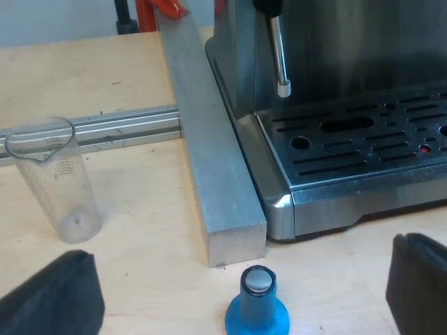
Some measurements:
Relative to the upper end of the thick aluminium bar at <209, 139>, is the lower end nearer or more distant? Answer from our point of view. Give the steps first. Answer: Ends: lower <245, 262>; upper <169, 6>
Axis, upper to lower (right, down, forward): [0.21, 0.67, -0.71]
Result: nearer
